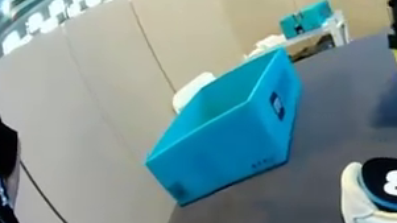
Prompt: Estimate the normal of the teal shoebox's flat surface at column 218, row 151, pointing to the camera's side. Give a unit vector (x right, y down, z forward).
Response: [-0.34, 0.48, -0.81]

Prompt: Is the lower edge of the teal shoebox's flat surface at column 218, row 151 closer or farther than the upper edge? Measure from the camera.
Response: farther

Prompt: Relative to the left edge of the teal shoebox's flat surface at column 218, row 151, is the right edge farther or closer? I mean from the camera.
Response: closer

